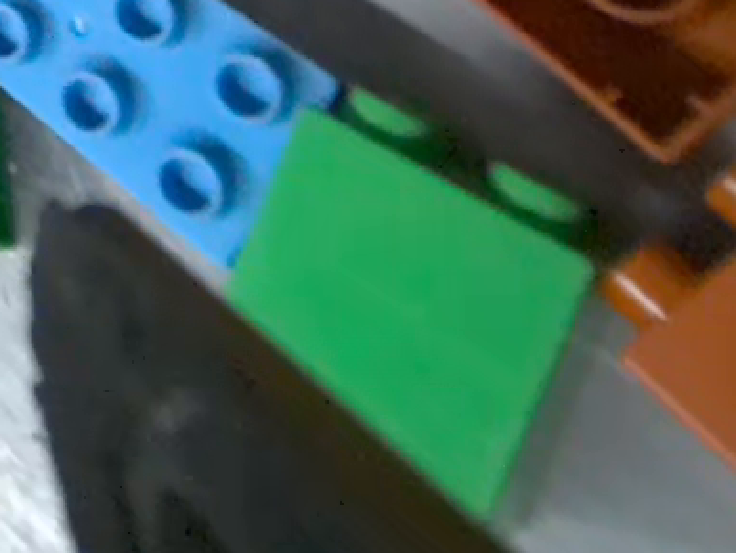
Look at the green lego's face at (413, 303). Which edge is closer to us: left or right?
right

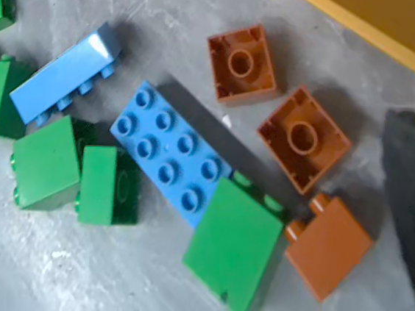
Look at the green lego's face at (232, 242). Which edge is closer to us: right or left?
right

